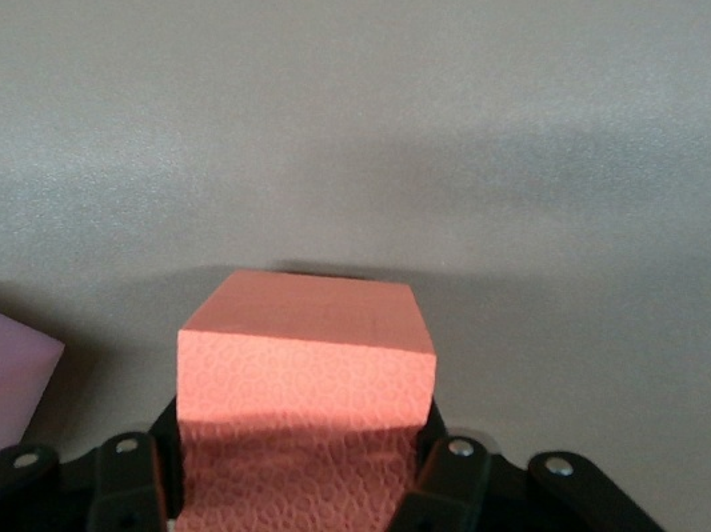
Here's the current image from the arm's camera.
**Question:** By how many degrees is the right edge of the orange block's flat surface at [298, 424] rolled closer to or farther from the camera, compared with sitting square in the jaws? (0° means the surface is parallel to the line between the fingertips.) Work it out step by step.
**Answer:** Normal (right, down, forward): (0.06, 0.21, -0.98)
Line between the fingertips: (1.00, -0.02, 0.02)
Result: farther from the camera by 2°

